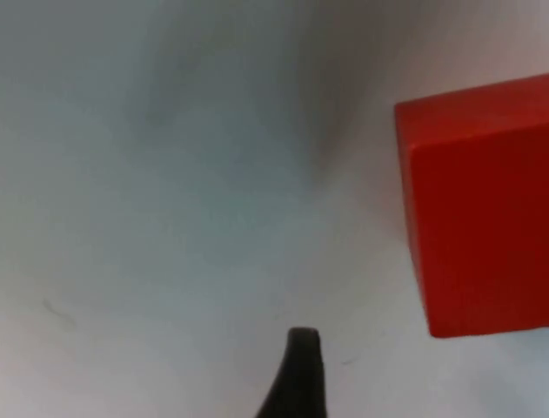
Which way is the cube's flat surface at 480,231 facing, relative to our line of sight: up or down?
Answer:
down
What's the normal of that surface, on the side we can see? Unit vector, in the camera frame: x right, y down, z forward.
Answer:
x=-0.15, y=0.36, z=-0.92
